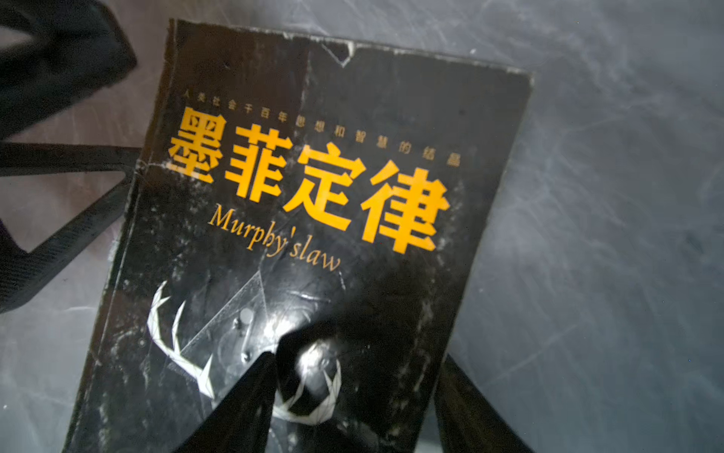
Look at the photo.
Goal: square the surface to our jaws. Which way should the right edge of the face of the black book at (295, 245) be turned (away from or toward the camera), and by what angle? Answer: turn it 13 degrees away from the camera
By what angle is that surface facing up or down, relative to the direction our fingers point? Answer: 29 degrees up
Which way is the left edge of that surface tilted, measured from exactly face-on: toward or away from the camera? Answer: away from the camera
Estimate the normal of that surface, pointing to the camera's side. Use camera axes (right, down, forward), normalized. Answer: x=-0.19, y=-0.02, z=-0.98
